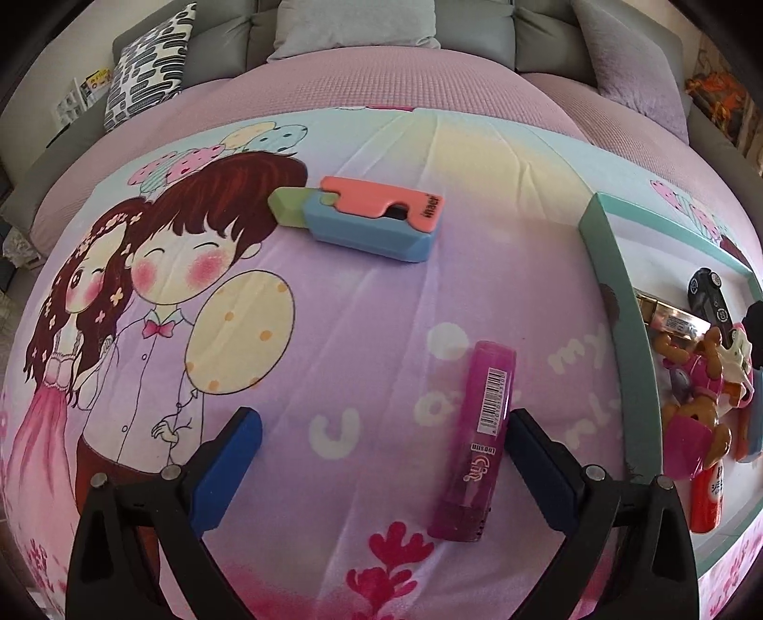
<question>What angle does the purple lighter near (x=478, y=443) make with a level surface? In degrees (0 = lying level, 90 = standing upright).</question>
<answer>2 deg.</answer>
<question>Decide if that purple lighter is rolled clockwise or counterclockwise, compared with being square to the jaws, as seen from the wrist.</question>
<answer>Clockwise.</answer>
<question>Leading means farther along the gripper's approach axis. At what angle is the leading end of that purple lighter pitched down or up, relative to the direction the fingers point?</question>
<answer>Up by 49 deg.</answer>
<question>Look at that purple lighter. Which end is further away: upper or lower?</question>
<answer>The upper end.</answer>
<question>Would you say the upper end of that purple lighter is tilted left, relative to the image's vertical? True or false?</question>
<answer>False.</answer>
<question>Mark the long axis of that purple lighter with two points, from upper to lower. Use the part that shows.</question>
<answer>(x=494, y=341) and (x=452, y=541)</answer>
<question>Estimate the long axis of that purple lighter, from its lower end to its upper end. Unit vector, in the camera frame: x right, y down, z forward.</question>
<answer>x=0.27, y=-0.83, z=0.48</answer>
